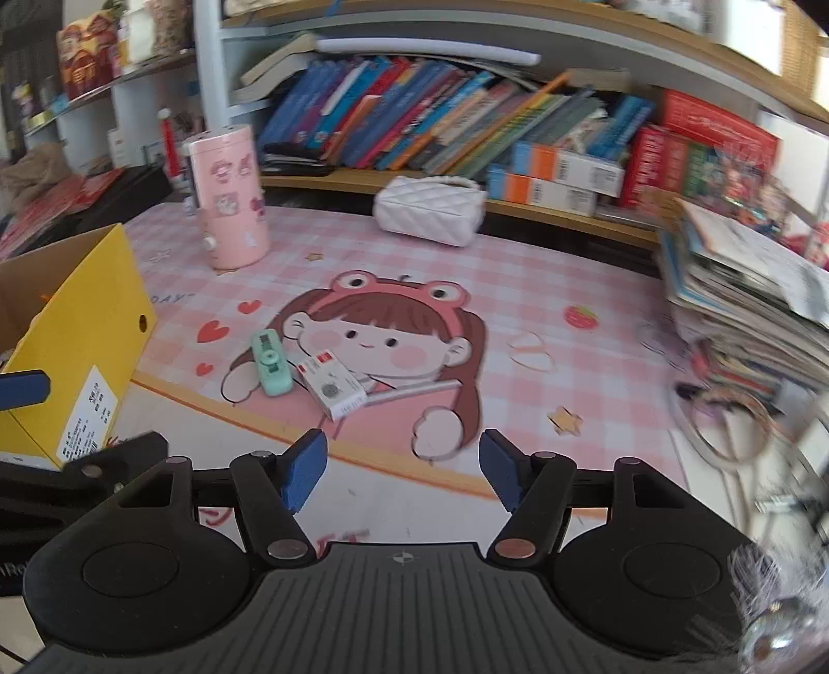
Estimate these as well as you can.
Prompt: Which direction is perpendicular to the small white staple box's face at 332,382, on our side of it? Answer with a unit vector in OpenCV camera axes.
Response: (0.02, -0.74, -0.67)

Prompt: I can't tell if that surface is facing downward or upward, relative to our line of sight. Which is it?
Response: Up.

